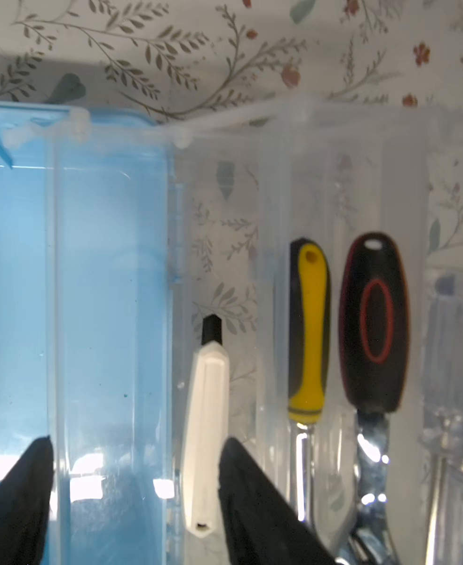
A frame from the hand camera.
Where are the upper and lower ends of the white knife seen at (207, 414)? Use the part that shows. (216, 314) and (196, 536)
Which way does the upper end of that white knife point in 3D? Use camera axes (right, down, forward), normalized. x=0.09, y=-1.00, z=0.01
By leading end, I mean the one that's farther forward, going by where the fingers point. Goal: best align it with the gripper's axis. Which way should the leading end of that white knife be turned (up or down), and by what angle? turn it 63° down
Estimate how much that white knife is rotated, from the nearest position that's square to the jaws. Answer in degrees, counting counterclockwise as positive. -6
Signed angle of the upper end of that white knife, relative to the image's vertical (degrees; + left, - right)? -5
